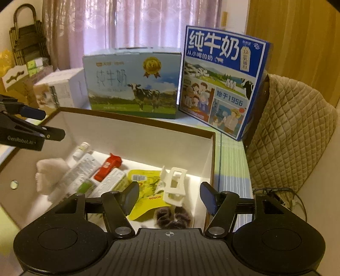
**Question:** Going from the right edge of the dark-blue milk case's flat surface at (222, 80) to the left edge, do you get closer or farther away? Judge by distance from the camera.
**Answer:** Farther away.

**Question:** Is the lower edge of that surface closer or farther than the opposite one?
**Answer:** Farther.

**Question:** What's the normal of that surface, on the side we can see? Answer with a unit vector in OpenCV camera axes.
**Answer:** x=-0.67, y=0.43, z=-0.61

